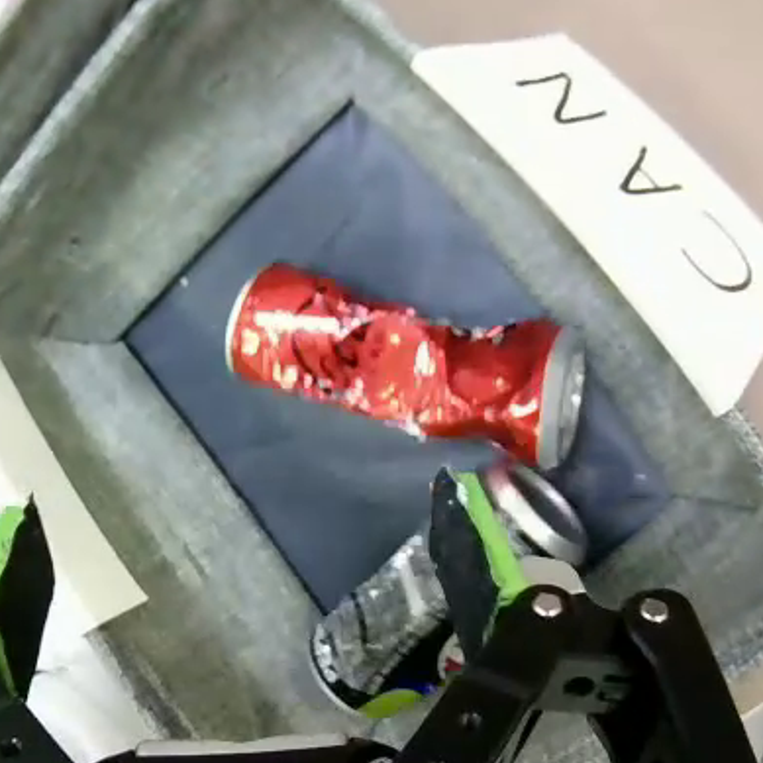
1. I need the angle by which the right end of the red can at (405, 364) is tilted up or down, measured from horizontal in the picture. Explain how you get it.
Ends: right (579, 417); left (231, 312)
Result: down by 17 degrees
